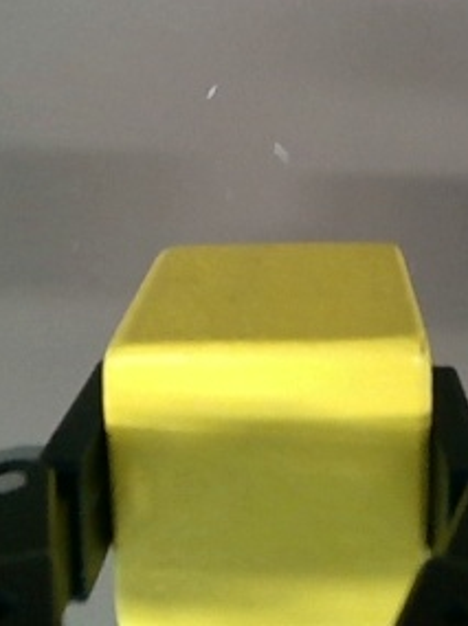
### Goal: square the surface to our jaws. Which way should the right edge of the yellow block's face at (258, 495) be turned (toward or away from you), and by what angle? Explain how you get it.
Normal (right, down, forward): (-0.07, 0.35, -0.93)
Line between the fingertips: (0.99, 0.00, -0.12)
Result: turn it 2 degrees toward me

